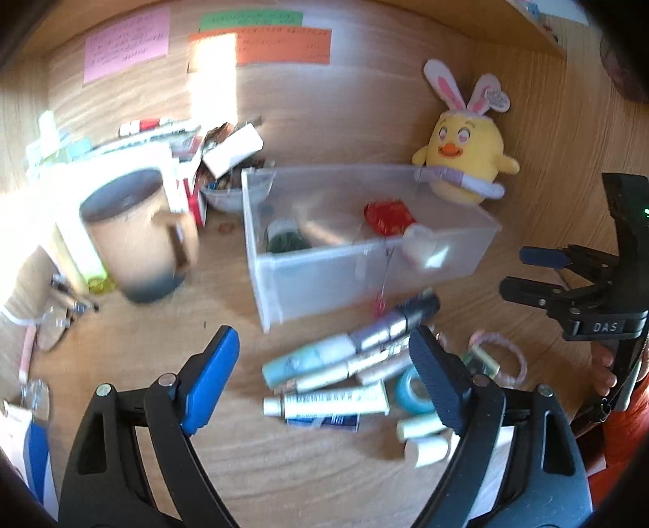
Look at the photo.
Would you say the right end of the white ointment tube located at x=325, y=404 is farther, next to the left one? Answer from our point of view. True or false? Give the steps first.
Ends: right x=387, y=396; left x=263, y=406
Axis, left to right (right, down, forward): [0.98, 0.02, 0.20]
Result: true
